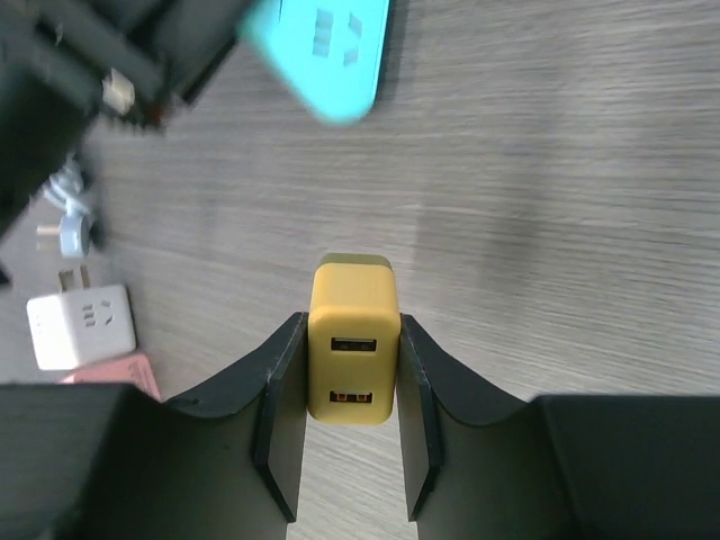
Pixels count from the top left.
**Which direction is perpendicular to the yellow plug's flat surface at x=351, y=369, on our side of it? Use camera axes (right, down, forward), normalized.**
[0.04, 0.33, -0.94]

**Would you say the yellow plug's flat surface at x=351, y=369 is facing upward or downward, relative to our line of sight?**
Down.

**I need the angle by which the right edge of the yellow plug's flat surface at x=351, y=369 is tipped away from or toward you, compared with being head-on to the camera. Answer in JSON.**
{"direction": "away", "degrees": 1}

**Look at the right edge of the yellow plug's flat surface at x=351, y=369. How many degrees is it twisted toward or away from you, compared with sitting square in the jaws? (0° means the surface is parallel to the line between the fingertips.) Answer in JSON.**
{"direction": "away", "degrees": 2}

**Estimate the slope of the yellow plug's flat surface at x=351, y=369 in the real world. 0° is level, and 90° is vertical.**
35°.

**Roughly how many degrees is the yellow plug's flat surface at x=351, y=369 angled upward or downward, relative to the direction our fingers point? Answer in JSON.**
{"direction": "up", "degrees": 31}

